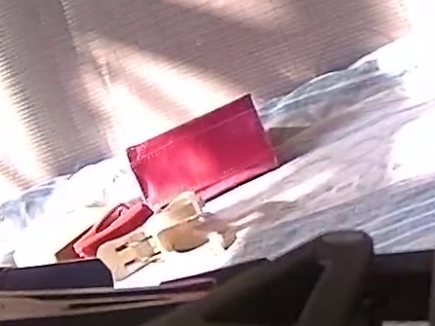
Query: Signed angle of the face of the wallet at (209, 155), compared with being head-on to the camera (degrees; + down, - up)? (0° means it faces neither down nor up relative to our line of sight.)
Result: -5
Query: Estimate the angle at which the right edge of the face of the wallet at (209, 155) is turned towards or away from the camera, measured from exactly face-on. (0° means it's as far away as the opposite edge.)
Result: 4° towards
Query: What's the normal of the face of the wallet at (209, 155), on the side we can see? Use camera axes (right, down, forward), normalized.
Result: [-0.06, -0.07, -1.00]
